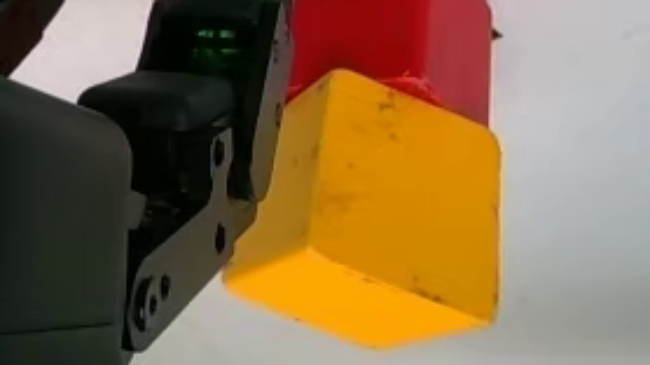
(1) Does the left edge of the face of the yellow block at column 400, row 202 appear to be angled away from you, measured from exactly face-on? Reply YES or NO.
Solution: NO
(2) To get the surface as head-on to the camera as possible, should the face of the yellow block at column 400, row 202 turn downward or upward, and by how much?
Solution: turn it downward by 18°
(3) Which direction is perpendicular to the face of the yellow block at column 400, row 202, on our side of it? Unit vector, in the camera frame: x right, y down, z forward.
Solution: [0.48, -0.26, -0.83]
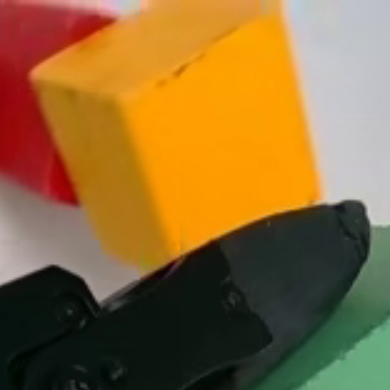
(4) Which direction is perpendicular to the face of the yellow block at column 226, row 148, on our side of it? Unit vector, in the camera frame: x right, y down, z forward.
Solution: [0.51, 0.18, -0.84]
